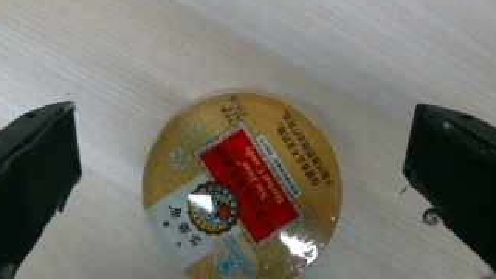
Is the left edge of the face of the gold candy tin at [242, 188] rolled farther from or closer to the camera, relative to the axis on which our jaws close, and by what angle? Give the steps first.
Normal (right, down, forward): [0.08, 0.09, -0.99]
Line between the fingertips: [0.99, 0.00, 0.11]
Result: 2° farther
